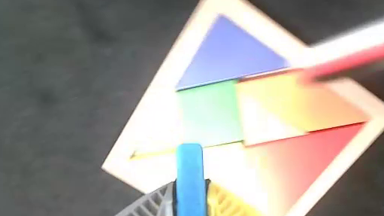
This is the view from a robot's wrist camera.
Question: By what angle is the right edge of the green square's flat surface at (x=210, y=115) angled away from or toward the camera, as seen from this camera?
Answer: 4° toward the camera.

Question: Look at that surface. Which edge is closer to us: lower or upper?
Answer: The upper edge.

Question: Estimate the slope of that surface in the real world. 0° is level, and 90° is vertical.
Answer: 2°.

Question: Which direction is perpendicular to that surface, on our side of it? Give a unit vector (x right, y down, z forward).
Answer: [-0.11, 0.24, -0.96]

